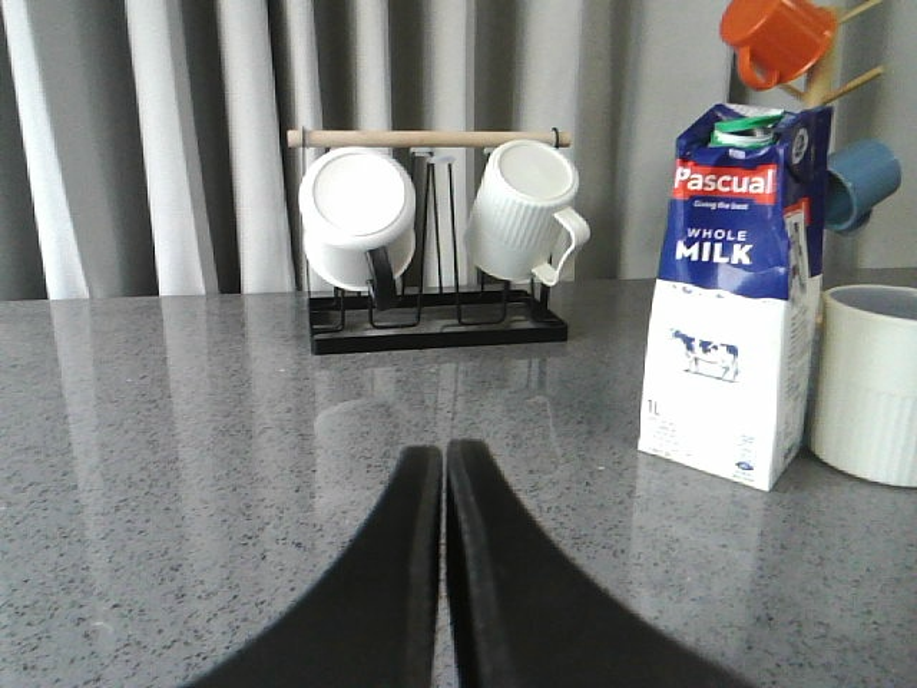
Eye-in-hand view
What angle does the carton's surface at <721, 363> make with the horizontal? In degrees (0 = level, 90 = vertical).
88 degrees
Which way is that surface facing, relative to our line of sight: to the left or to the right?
left
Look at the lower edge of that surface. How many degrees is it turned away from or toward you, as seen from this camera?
away by 20 degrees
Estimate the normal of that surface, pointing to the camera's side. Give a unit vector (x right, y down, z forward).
x=-0.53, y=0.31, z=-0.79
